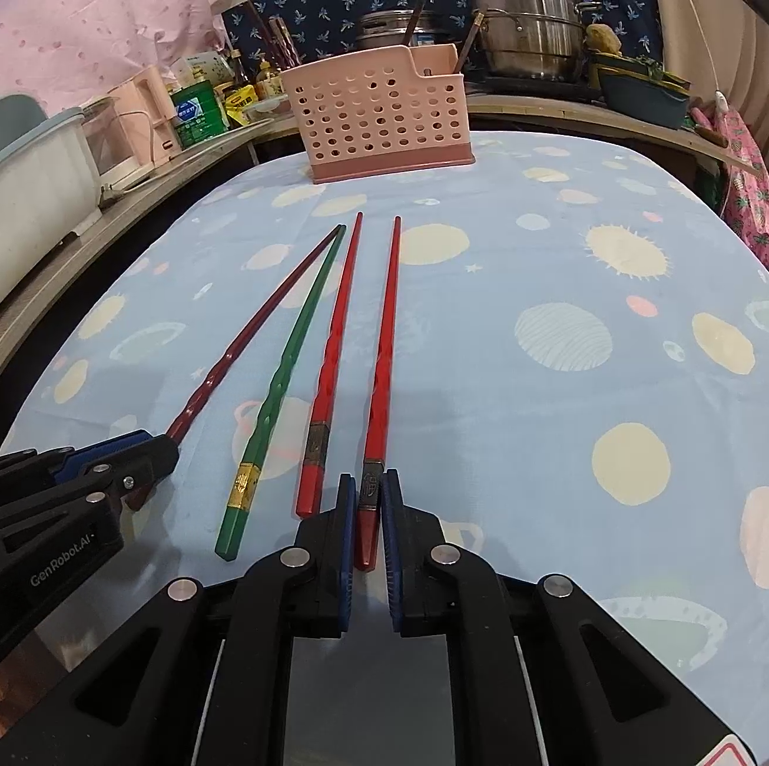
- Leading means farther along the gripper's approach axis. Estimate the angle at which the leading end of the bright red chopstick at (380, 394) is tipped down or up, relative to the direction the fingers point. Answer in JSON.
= {"direction": "up", "degrees": 38}
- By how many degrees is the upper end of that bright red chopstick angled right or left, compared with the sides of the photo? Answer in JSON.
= {"direction": "right", "degrees": 6}
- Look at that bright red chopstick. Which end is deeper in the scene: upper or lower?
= upper
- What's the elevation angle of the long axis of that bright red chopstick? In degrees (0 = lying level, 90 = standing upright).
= 1°
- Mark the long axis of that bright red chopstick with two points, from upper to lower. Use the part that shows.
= (398, 217) and (361, 571)
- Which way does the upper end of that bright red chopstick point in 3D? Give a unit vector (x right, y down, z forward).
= x=0.07, y=-0.77, z=0.64
